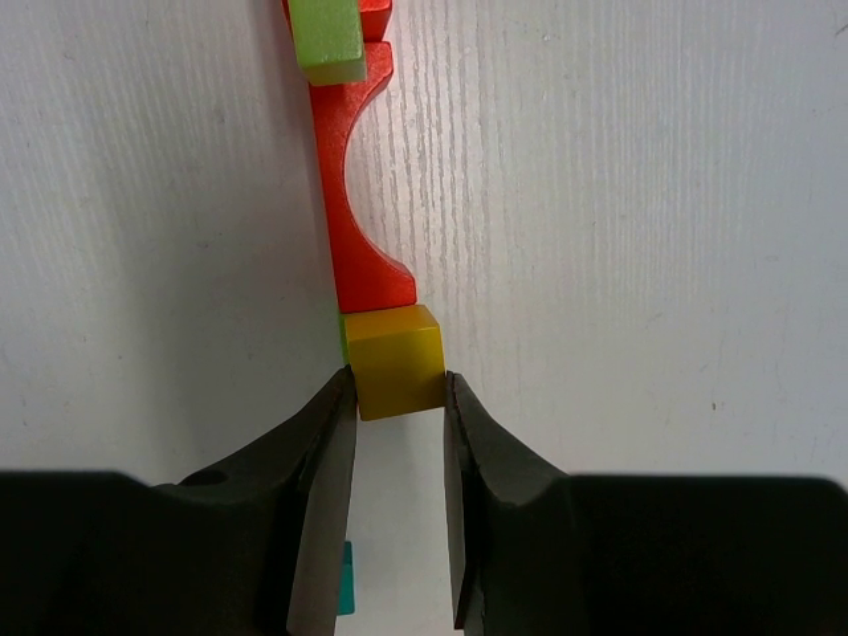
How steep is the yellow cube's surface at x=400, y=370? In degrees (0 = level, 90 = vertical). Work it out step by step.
Normal (right, down, forward): x=0.13, y=0.22, z=-0.97
Up: x=0.15, y=0.26, z=-0.95
Result: 3°
